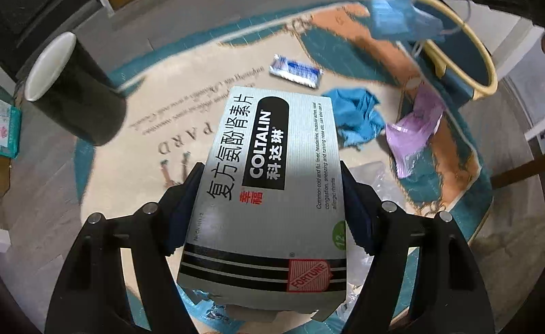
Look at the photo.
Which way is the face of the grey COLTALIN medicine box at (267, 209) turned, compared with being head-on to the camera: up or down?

Up

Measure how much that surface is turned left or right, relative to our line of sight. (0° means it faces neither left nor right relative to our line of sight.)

Right by 2°

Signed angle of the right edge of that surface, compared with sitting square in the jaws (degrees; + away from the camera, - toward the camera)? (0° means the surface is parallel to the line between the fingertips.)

1

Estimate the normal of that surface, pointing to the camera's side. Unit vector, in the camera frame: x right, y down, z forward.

[0.05, -0.47, -0.88]

